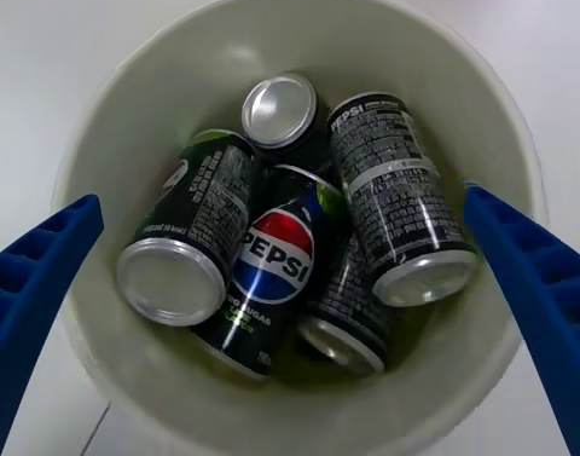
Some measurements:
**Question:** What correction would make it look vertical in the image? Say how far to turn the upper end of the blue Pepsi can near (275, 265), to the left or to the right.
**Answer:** turn it 22 degrees left

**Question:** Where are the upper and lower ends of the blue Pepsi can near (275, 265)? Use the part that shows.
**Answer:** (311, 174) and (234, 369)

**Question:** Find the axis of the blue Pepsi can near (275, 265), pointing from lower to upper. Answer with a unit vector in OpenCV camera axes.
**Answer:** [0.37, -0.91, 0.20]

